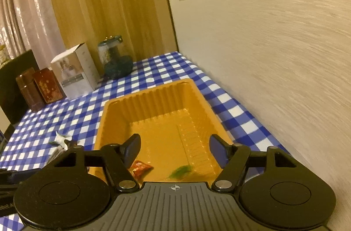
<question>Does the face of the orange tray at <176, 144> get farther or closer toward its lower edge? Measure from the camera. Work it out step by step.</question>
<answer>Normal (right, down, forward): [-0.21, -0.74, -0.63]
Result: Closer.</answer>
